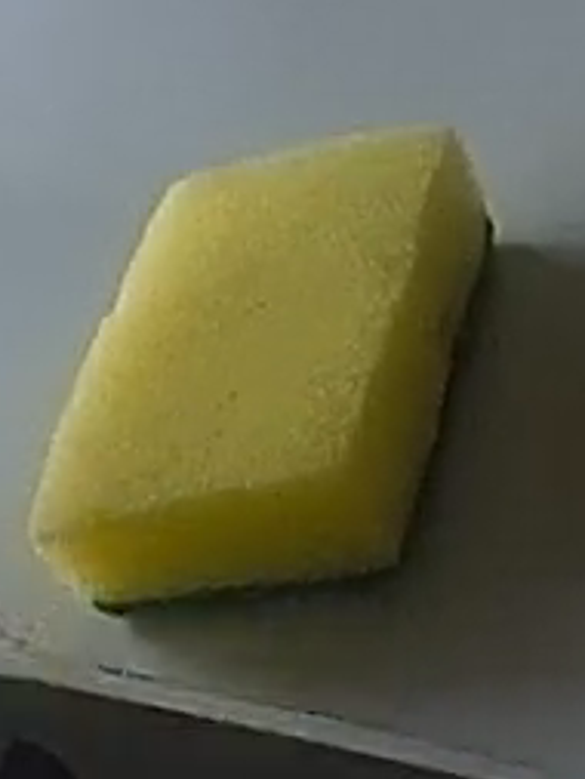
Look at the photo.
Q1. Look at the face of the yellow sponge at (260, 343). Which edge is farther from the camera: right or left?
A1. Left.

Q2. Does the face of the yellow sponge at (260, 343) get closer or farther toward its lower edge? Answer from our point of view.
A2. Closer.

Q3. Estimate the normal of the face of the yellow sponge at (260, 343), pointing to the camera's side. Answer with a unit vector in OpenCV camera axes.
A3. (-0.33, -0.72, -0.61)

